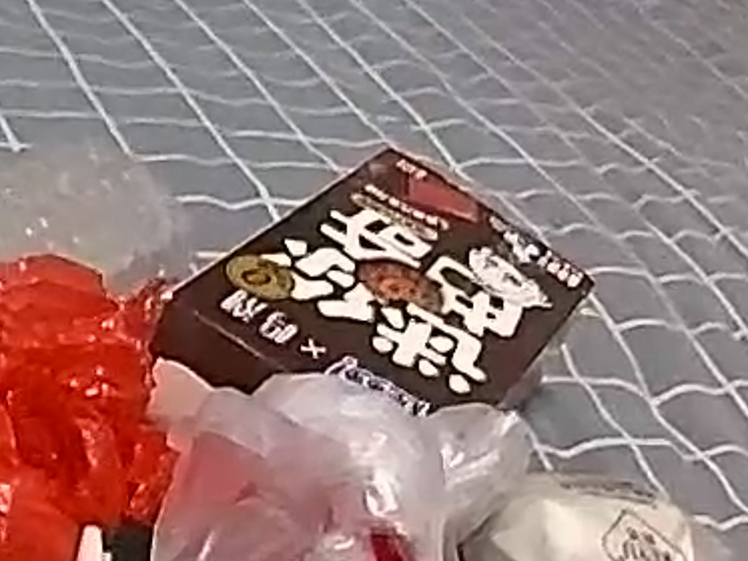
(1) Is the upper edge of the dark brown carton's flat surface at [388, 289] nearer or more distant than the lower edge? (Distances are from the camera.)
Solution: more distant
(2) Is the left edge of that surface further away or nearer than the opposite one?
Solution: nearer
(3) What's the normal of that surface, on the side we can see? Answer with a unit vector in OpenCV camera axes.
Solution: x=0.33, y=-0.79, z=-0.51
